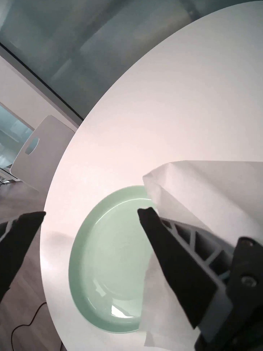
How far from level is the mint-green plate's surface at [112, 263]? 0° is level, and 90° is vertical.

4 degrees

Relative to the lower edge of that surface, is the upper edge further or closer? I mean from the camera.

further

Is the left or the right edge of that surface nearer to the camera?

right

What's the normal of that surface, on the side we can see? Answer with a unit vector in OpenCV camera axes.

(-0.59, -0.48, -0.65)

